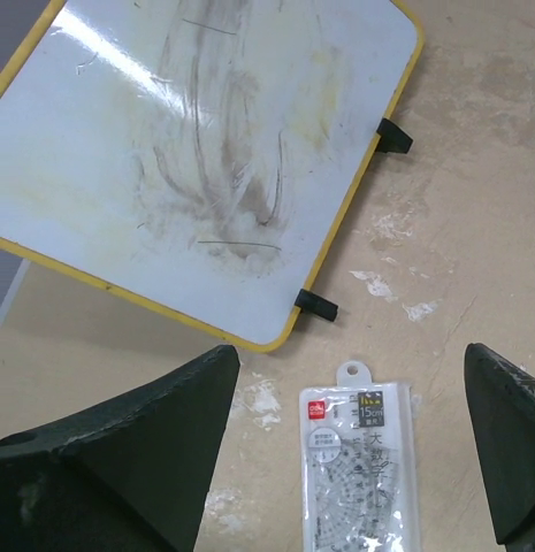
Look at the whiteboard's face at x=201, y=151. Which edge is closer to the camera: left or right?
the left edge
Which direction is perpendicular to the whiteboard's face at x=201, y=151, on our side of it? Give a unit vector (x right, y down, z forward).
(0.29, 0.01, -0.96)
